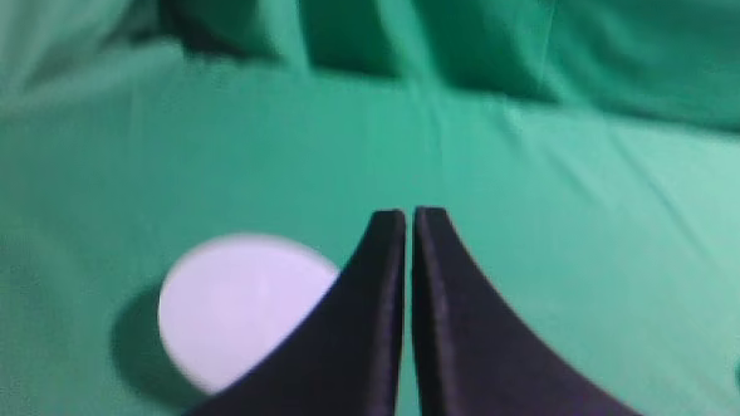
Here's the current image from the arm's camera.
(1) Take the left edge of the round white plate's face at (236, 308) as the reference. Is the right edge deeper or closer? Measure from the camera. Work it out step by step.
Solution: Normal (right, down, forward): [0.28, -0.78, -0.56]
Result: deeper
